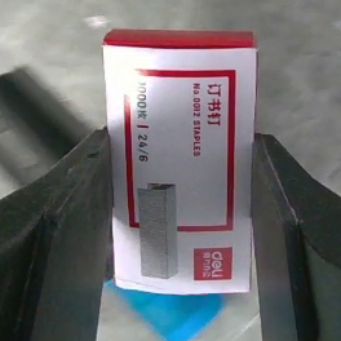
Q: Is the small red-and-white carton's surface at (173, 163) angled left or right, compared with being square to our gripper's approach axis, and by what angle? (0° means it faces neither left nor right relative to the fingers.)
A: 1 deg left
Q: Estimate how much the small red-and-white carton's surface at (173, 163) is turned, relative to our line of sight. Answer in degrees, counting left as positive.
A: 5
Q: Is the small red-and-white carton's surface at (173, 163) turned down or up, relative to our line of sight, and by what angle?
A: 26 deg down
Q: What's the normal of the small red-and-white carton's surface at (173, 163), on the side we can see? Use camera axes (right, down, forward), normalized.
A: (-0.09, 0.45, -0.89)
